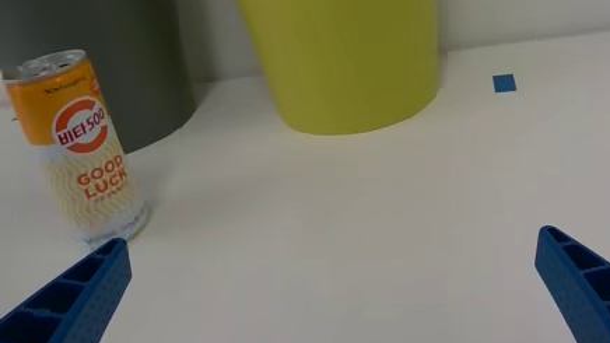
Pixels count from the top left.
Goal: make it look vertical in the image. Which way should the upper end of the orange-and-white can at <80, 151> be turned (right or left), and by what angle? turn it right by 23 degrees
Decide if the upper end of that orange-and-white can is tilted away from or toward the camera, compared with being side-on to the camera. toward
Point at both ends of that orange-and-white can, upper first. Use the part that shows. <40, 57> and <120, 242>
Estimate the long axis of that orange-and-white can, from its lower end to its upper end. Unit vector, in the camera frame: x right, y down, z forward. [-0.22, -0.84, -0.50]
